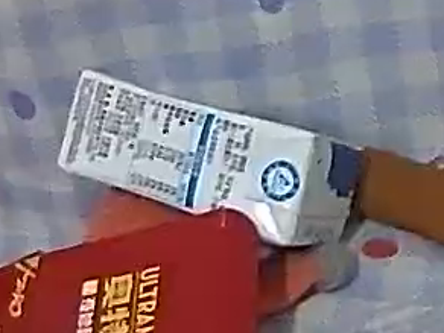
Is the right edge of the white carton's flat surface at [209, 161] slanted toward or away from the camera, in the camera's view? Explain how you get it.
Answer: Normal (right, down, forward): (-0.42, -0.06, -0.91)
Result: Toward
